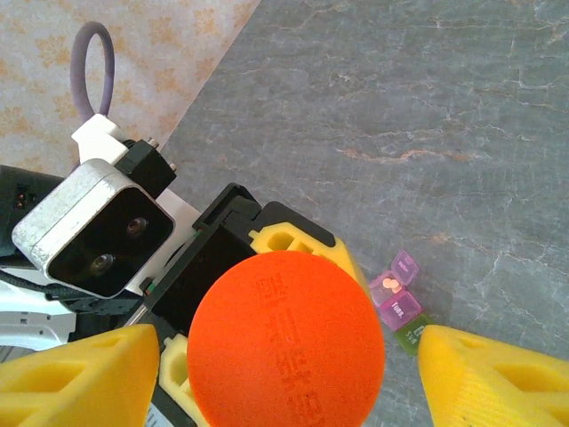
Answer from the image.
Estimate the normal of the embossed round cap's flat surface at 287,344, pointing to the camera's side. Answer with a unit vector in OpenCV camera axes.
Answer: [-0.05, -0.39, -0.92]
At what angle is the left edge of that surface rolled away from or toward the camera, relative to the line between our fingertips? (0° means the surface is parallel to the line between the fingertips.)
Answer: away from the camera by 2°
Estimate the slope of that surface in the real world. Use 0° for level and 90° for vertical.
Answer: 29°
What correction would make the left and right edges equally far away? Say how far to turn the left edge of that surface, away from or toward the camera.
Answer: turn it toward the camera by 2°
